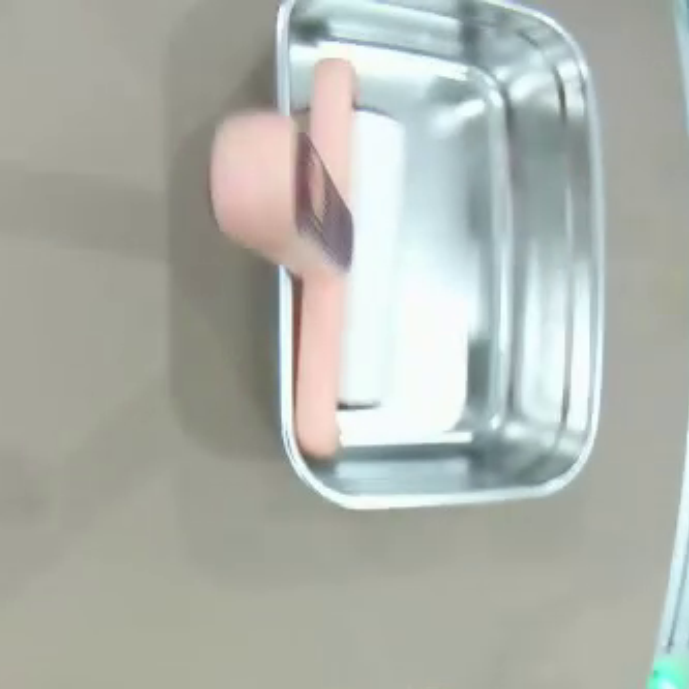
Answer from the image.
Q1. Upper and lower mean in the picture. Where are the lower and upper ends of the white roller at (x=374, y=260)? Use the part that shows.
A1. (x=364, y=408) and (x=381, y=111)

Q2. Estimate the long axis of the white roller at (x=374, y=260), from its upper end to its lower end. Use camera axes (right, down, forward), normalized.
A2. x=-0.08, y=1.00, z=0.00

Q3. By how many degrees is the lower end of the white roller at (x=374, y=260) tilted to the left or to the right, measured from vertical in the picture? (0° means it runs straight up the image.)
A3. To the left by 3 degrees

